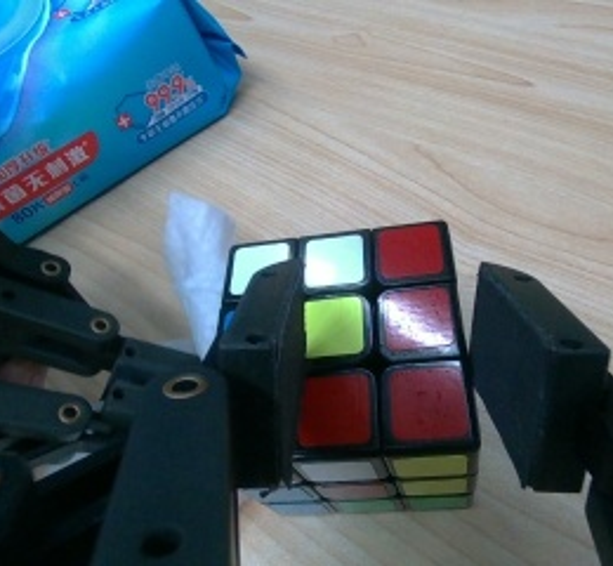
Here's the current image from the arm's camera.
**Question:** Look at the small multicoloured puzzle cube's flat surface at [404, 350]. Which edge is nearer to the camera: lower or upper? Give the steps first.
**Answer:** Normal (right, down, forward): x=-0.25, y=-0.50, z=-0.83
Result: Lower

